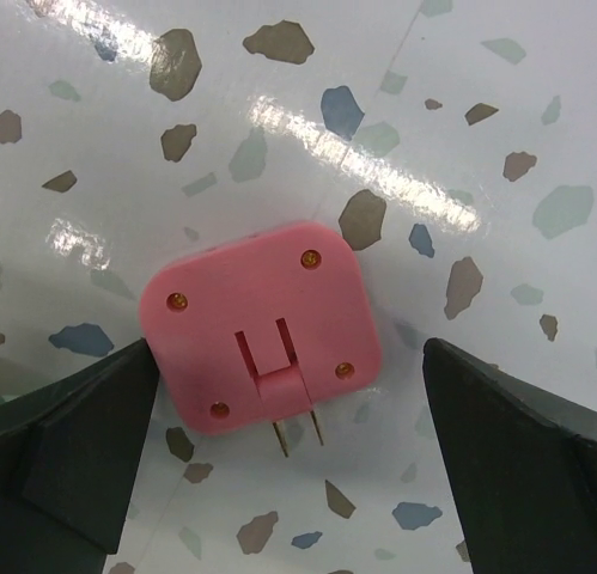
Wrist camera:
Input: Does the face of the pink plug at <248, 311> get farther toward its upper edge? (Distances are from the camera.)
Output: No.
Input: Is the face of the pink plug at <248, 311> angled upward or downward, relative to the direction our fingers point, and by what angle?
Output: 36 deg up.
